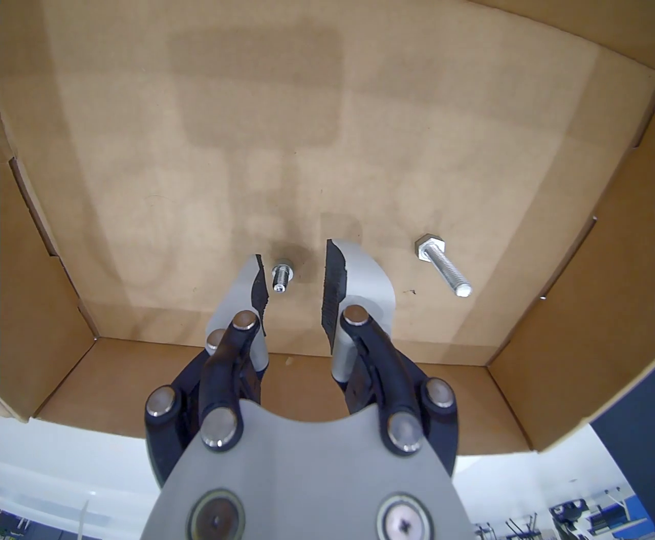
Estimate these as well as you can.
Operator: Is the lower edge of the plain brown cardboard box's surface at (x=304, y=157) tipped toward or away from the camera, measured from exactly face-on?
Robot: Away.
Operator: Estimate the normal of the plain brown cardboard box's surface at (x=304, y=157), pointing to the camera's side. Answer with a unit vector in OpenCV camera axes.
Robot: (0.02, 0.56, -0.83)
